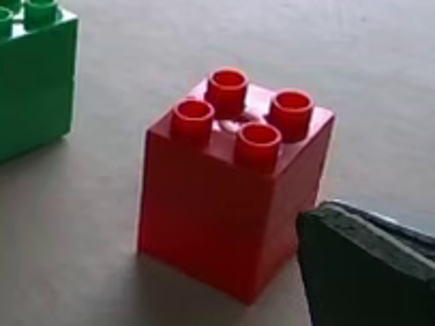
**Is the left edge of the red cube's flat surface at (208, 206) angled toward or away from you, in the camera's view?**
Away

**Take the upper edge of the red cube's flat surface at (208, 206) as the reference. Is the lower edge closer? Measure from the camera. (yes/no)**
No

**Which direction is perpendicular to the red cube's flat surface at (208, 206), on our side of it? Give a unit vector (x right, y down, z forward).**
x=-0.44, y=0.34, z=-0.83

